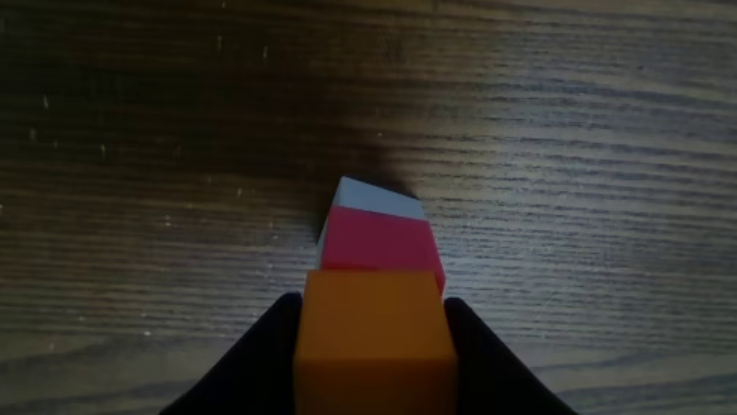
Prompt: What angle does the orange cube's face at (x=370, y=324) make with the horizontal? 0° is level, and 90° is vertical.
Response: 84 deg

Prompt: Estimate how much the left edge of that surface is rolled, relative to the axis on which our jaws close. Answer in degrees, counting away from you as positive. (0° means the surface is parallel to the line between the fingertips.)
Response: -2

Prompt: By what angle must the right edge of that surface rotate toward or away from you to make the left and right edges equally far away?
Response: turn it toward me by 3 deg

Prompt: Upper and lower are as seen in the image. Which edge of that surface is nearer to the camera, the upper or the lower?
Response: the lower edge

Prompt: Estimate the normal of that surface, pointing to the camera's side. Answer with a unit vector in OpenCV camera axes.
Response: (0.03, -0.87, -0.48)

